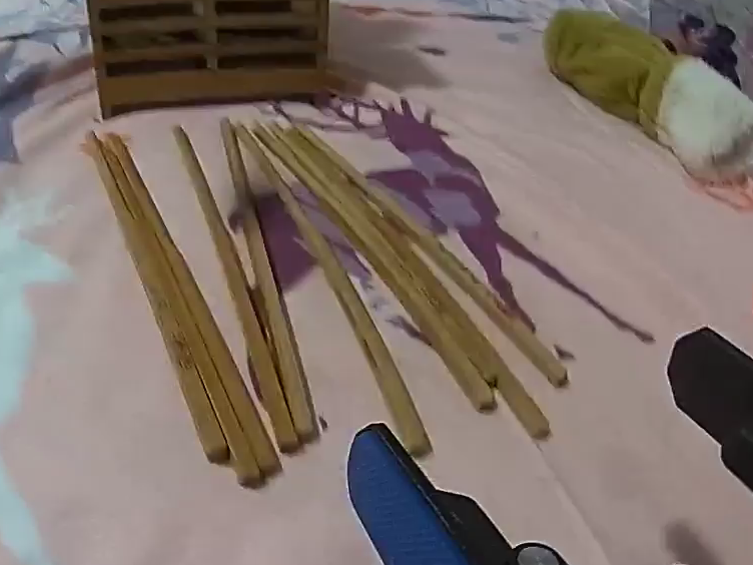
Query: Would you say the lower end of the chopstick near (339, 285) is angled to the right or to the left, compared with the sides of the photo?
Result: right
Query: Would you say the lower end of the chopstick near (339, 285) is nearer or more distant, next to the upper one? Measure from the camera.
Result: nearer
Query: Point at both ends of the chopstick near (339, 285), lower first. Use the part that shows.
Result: (427, 451) and (240, 124)
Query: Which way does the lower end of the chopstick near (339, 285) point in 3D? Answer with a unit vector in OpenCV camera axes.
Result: (0.40, 0.60, -0.69)
